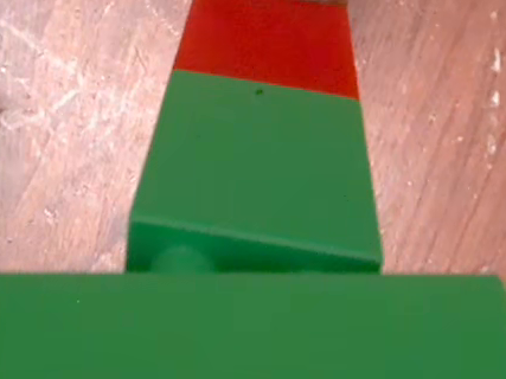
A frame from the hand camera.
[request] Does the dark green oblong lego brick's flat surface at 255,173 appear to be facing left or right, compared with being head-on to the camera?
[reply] right
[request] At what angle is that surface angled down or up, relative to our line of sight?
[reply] 57° up
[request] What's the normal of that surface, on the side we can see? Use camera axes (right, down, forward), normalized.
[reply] x=0.11, y=-0.82, z=-0.56
